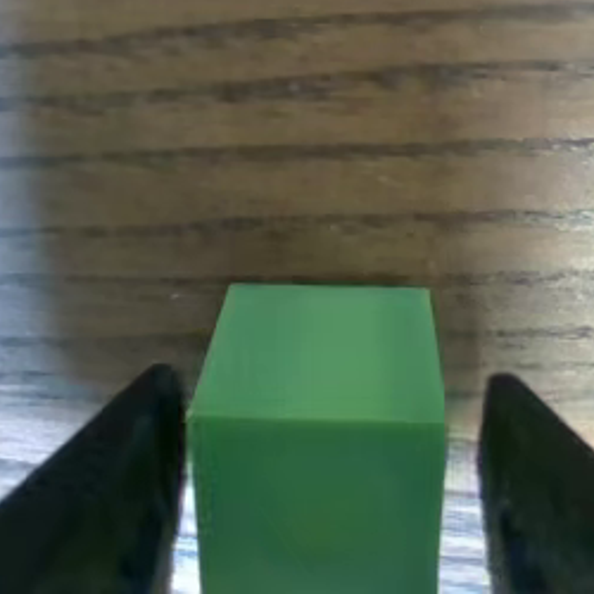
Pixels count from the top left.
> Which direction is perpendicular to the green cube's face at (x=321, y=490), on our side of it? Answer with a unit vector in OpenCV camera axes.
[-0.01, 0.43, -0.90]
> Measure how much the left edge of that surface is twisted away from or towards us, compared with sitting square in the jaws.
2° towards.
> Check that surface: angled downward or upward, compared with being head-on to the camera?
Down.
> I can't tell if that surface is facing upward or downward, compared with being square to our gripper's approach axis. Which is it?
Up.
